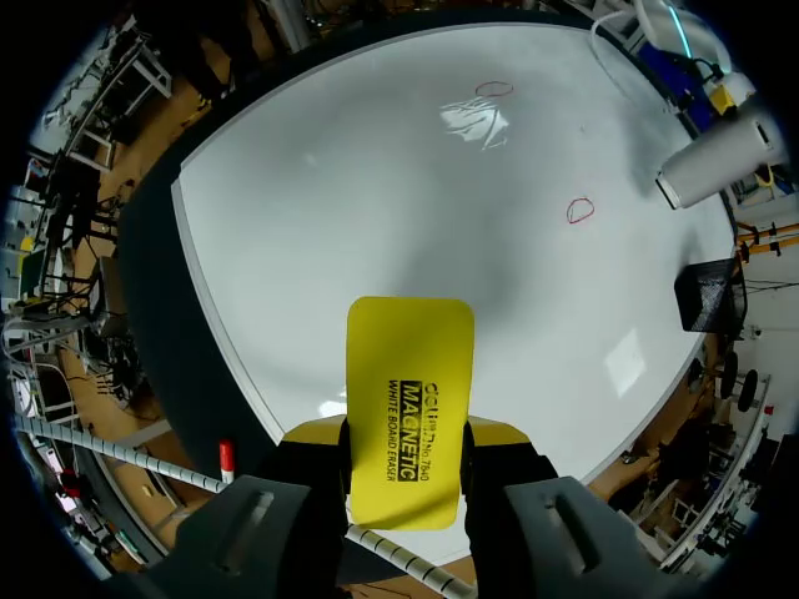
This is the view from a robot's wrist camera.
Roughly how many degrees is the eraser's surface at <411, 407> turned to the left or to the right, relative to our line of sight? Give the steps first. Normal (right, down, forward): (0.00, -0.15, -0.99)
Result: right by 3 deg
